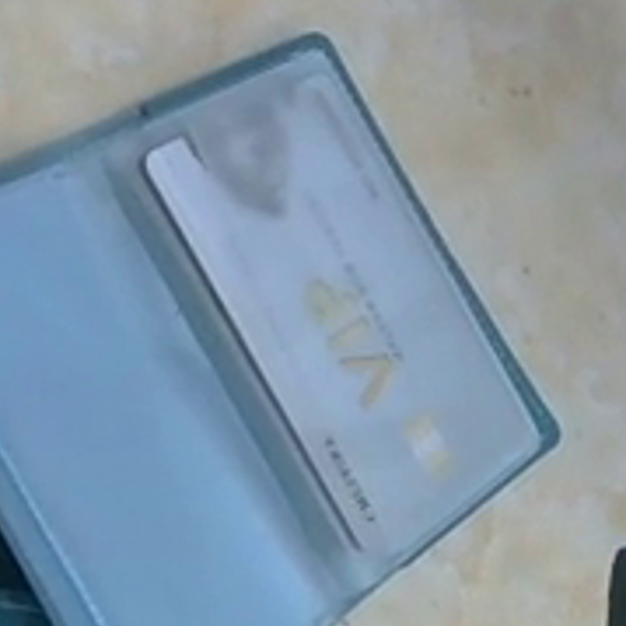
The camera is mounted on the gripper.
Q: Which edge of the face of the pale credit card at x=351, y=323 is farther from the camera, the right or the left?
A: The right edge.
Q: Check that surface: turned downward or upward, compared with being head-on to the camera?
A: Up.
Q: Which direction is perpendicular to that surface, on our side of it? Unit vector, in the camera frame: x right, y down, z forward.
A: [0.61, -0.31, -0.73]
